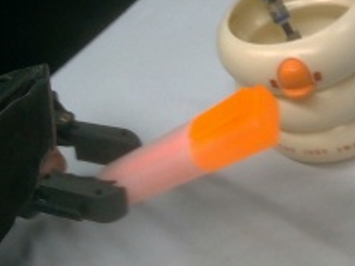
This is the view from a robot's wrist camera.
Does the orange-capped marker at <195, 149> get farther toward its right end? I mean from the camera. Nope
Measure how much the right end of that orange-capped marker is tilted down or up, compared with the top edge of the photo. 28° up
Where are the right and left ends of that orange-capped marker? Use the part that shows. <278, 105> and <107, 195>
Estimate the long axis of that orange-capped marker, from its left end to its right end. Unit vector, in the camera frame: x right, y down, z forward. [0.67, -0.38, -0.63]
